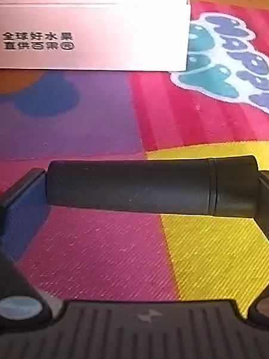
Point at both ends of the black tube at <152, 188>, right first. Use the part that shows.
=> <259, 187> and <46, 185>
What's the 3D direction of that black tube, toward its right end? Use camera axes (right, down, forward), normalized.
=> x=0.99, y=0.01, z=-0.13
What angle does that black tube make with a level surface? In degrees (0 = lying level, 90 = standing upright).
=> 6 deg
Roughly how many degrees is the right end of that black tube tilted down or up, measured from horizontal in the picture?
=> 0 deg
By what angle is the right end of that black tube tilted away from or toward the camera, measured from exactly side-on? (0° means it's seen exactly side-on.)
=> toward the camera by 5 deg
